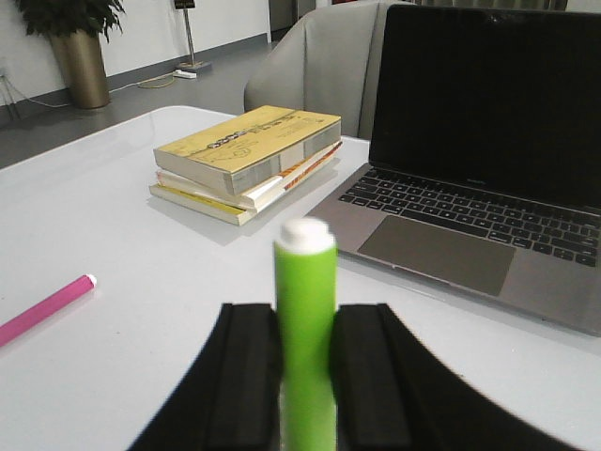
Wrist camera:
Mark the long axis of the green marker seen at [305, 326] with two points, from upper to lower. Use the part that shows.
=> [304, 217] and [306, 450]
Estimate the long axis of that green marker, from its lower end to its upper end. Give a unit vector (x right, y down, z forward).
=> [-0.01, -0.93, -0.36]
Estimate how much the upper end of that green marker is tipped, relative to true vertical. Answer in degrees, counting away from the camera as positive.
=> 11
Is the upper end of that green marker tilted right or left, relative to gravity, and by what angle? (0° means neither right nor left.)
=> 1° right
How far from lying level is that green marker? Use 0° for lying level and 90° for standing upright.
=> 79°
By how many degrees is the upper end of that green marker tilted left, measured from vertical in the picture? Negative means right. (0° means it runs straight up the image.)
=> 1
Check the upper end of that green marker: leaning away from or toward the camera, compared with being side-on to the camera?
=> Toward
